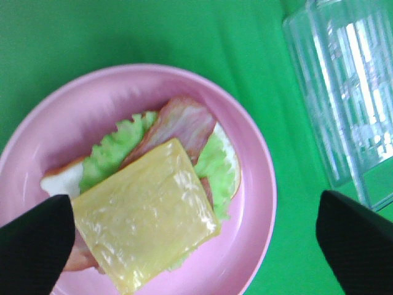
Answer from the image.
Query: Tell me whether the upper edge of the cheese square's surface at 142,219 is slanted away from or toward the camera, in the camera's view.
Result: Toward the camera
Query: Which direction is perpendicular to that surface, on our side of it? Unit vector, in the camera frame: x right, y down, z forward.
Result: (0.32, 0.17, -0.93)
